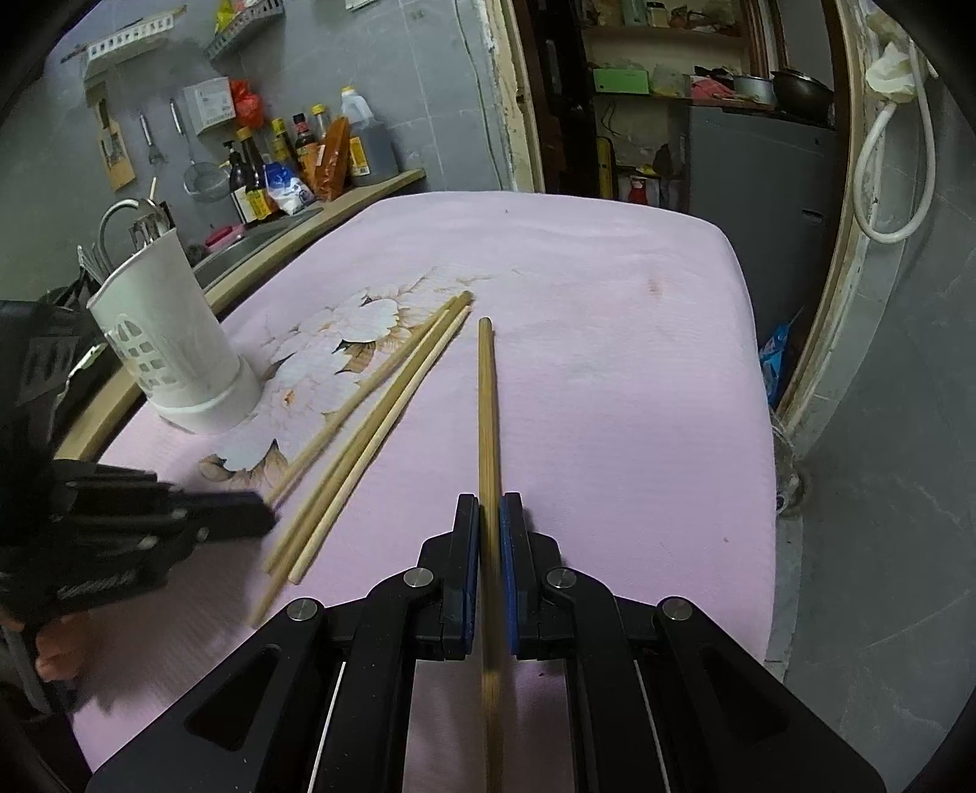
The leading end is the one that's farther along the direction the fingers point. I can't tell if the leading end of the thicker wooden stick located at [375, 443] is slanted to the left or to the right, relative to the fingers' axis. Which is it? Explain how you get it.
Ends: upper [468, 306]; lower [292, 583]
Axis, lower to upper (right, down, forward): [0.35, -0.70, 0.63]
Fingers: [-0.01, -0.23, 0.97]
Result: Right.
